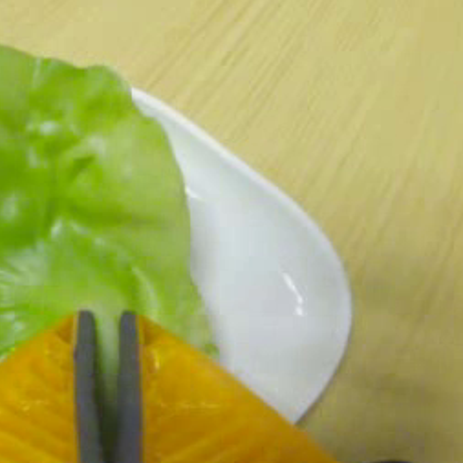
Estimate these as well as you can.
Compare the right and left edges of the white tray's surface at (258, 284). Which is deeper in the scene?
right
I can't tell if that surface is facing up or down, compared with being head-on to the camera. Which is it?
up
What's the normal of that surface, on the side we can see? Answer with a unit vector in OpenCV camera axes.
(0.20, -0.26, -0.95)
